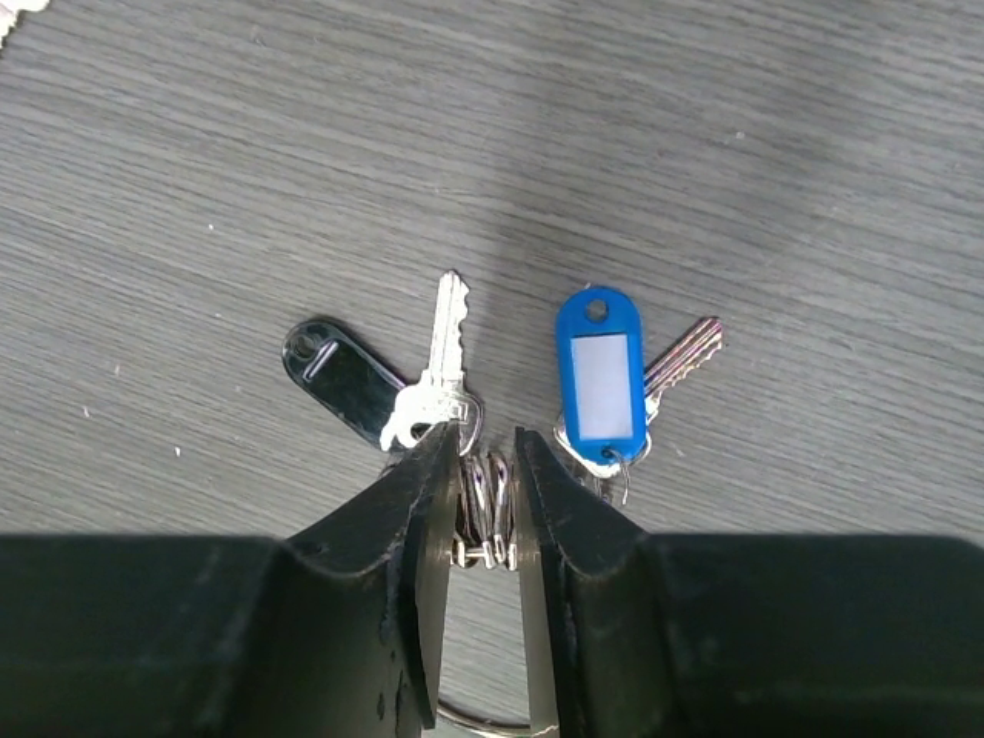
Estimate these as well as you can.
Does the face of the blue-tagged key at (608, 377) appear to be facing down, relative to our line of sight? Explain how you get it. Normal (right, down, forward): [-0.21, 0.24, -0.95]
Result: Yes
